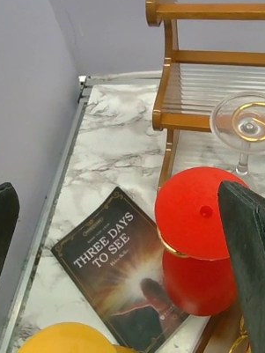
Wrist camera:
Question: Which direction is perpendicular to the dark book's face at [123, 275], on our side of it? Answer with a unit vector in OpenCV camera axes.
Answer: (-0.20, -0.48, -0.86)

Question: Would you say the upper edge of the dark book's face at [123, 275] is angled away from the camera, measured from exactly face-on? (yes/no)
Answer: Yes.

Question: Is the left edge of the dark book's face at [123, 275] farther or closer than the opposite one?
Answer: Farther.

